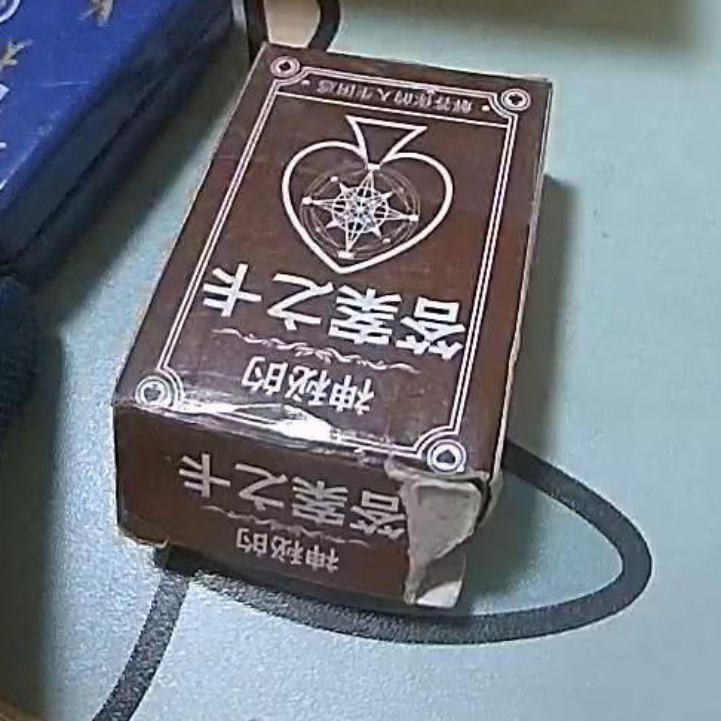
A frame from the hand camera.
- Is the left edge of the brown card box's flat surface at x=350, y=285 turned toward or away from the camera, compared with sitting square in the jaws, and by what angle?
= Away by 1°.
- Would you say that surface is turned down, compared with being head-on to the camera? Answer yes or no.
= No.
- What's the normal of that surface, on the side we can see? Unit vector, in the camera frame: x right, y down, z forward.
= [-0.07, -0.44, -0.90]
